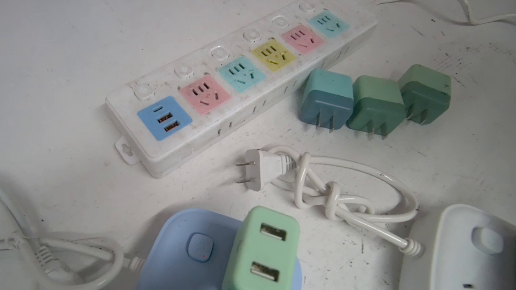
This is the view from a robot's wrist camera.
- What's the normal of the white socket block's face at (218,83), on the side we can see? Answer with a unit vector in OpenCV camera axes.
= [0.24, -0.59, -0.78]
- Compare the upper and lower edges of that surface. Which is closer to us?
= The lower edge.
